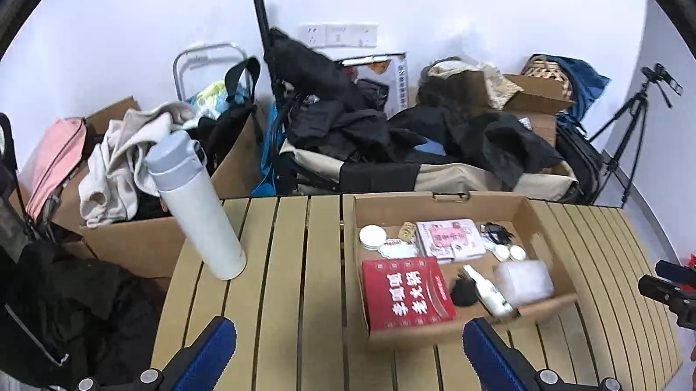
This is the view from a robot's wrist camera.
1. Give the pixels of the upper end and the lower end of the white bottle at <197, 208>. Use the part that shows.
<165, 136> and <235, 277>
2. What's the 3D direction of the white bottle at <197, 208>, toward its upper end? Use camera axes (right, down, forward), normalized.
(0.02, -0.74, -0.67)
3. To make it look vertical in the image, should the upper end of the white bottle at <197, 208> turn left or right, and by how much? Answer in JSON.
{"turn": "right", "degrees": 26}
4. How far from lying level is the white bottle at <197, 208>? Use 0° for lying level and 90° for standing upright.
89°
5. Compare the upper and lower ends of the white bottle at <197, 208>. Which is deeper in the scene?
lower
